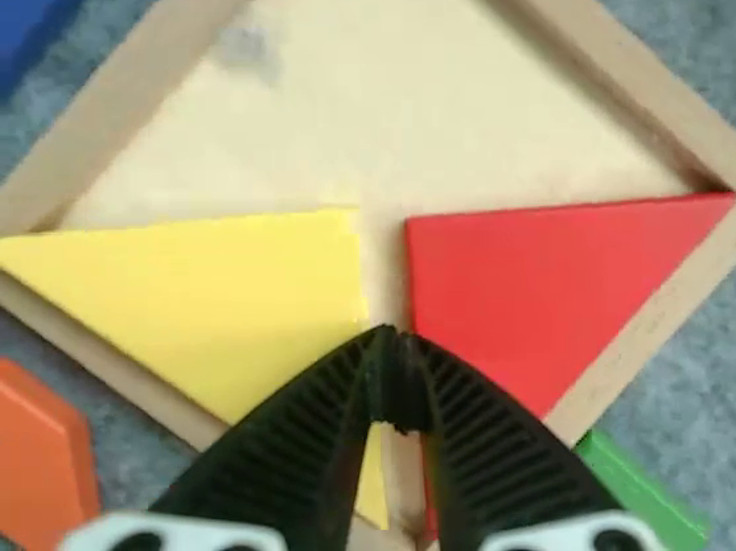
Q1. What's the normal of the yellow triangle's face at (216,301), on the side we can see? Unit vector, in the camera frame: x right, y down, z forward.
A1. (0.00, 0.20, -0.98)

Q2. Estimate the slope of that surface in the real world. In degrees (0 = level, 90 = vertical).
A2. 2 deg

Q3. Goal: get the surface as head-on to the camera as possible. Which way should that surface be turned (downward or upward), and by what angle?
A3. Turn it up by 14 deg

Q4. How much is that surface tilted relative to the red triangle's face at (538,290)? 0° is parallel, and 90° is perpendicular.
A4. 2 deg

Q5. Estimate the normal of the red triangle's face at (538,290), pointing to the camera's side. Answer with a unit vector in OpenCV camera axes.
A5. (-0.04, 0.19, -0.98)

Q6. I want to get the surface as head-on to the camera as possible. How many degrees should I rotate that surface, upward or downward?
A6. Turn it up by 12 deg

